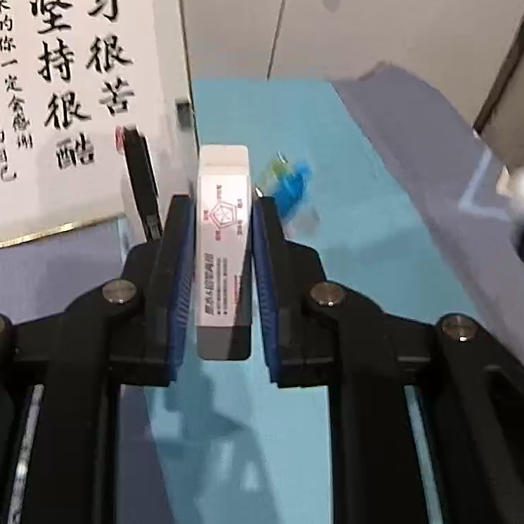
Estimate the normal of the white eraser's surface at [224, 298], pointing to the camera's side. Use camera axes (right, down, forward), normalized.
[-0.02, 0.13, -0.99]
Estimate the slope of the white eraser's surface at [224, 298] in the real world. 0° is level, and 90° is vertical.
41 deg.
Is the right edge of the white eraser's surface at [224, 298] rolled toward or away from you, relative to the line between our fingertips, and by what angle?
6 deg toward.
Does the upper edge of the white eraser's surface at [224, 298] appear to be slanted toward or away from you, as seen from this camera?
Toward.
